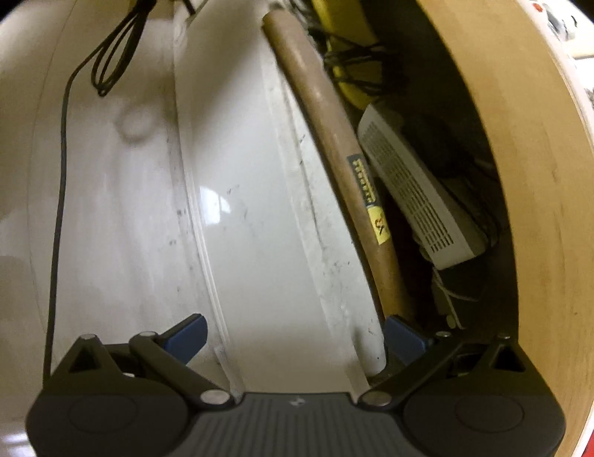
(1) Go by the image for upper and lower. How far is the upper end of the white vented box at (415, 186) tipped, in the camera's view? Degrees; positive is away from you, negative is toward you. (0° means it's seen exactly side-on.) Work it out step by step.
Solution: Ends: upper (359, 113); lower (463, 265)
Axis, lower to upper (right, down, forward): (-0.41, -0.83, 0.38)
Result: 19
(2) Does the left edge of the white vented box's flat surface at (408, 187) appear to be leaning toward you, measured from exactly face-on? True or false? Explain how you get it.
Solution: Normal (right, down, forward): (-0.84, 0.16, -0.52)
Result: false
